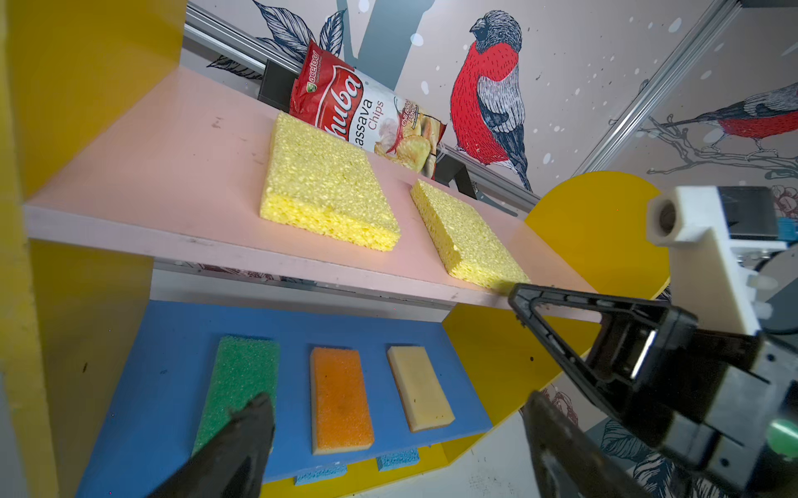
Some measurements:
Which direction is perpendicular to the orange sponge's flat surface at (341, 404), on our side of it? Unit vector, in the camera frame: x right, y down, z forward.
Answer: [0.47, -0.75, -0.47]
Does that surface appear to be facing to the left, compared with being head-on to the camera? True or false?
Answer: false
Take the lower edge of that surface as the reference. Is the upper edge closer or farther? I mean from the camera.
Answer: farther
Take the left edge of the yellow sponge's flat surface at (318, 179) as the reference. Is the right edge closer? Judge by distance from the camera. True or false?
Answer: false
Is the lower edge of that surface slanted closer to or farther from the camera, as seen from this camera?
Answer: closer
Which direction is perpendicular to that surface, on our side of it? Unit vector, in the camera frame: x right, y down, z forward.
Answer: [0.49, -0.74, -0.46]
